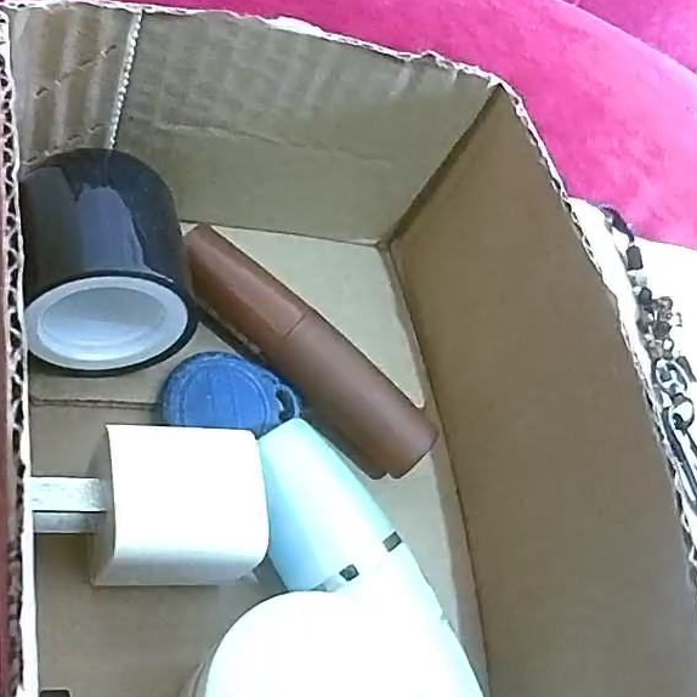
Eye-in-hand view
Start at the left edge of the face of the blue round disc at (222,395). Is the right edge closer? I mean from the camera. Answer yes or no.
No.
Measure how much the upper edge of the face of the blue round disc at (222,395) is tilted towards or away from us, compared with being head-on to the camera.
27° away.
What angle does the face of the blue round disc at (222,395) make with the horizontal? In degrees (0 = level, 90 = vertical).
10°.
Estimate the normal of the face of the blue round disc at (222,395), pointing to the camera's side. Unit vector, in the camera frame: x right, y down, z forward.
x=0.29, y=-0.50, z=-0.81
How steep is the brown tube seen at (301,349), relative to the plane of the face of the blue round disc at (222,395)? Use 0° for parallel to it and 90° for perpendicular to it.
7°.
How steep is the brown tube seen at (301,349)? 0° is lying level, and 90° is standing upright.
2°.
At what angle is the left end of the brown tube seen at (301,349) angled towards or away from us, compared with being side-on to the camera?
3° away.
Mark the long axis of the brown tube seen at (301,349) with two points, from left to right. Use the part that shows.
(180,238) and (415,467)
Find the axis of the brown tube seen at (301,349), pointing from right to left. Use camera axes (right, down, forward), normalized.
x=-0.72, y=-0.70, z=0.01
